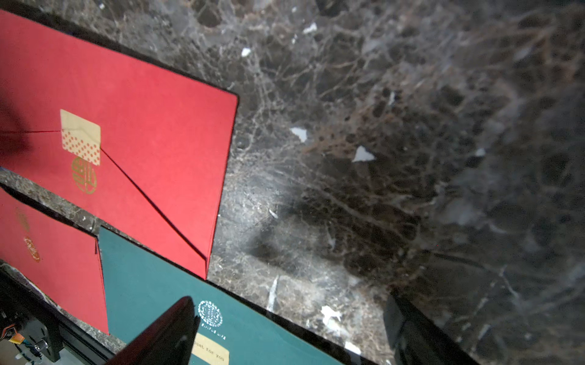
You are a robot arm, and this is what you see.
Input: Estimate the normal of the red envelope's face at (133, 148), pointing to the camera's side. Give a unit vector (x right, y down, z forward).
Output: x=-0.31, y=0.24, z=-0.92
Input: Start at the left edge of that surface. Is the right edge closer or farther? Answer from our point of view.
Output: Closer.
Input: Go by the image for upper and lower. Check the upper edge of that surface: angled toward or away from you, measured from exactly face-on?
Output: Toward.
